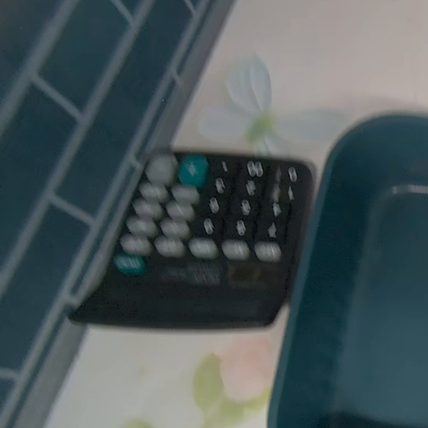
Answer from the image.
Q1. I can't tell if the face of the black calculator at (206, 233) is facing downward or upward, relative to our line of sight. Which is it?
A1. Upward

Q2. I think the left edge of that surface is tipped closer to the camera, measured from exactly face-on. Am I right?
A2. No

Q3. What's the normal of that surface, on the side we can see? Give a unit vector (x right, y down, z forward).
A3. (-0.43, -0.57, -0.71)

